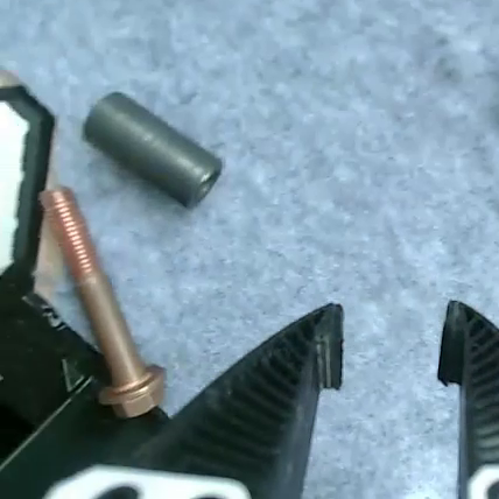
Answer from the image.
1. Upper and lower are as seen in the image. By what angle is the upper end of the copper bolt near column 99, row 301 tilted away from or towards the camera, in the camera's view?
Towards by 9°
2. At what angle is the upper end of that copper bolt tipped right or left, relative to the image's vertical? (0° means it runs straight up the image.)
Left by 22°
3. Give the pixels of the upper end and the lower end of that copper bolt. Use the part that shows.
column 54, row 188 and column 143, row 413
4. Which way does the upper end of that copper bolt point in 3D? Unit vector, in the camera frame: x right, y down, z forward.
[-0.31, -0.94, -0.16]
